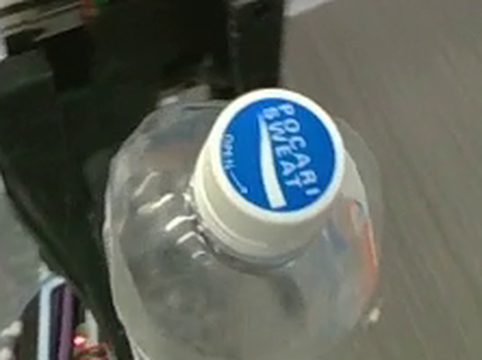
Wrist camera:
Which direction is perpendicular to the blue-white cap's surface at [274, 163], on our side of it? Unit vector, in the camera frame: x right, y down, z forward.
[0.07, -0.29, -0.96]
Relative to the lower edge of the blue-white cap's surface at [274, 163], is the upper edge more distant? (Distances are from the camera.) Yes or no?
yes
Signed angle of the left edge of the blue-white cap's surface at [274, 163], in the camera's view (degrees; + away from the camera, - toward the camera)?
-6
